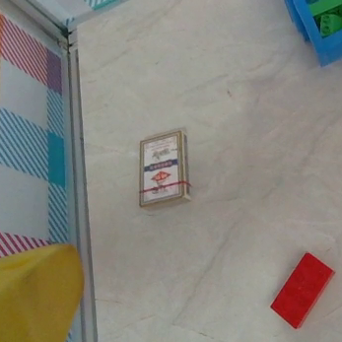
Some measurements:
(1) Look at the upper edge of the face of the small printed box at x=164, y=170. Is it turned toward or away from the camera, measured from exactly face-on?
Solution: Away
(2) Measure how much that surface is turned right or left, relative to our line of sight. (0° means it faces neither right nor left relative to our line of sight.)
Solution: Left by 31 degrees
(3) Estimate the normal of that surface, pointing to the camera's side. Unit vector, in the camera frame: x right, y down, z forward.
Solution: [-0.48, -0.31, -0.82]
